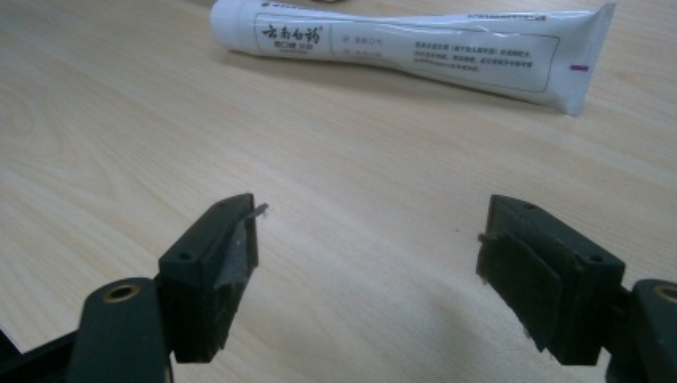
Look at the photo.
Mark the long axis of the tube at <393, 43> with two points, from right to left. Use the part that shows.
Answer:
<598, 64> and <210, 25>
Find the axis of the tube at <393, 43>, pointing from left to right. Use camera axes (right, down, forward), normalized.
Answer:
x=0.95, y=0.19, z=-0.23
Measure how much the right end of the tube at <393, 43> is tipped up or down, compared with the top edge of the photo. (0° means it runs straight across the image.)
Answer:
down by 6°
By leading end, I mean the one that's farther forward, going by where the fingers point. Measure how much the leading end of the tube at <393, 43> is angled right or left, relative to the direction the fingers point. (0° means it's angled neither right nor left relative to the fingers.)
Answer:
left by 74°
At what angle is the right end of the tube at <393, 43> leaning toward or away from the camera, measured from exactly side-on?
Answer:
toward the camera by 10°
